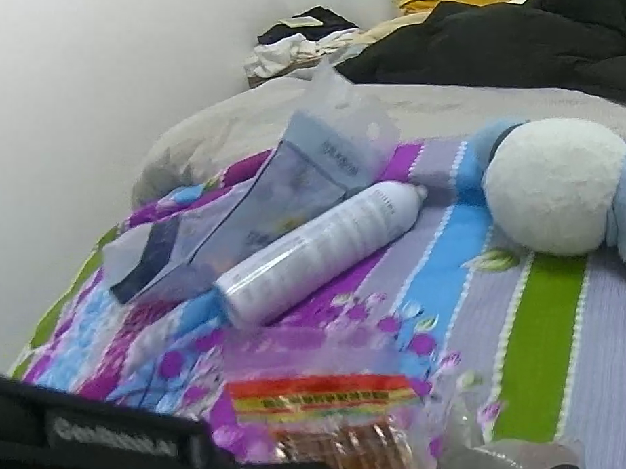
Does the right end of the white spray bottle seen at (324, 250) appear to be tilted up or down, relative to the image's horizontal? up
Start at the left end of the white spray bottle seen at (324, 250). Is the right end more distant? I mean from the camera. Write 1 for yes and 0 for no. 1
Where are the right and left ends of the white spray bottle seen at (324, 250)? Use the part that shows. (426, 190) and (226, 316)
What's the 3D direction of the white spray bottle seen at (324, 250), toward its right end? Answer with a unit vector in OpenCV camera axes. (0.80, -0.47, 0.38)
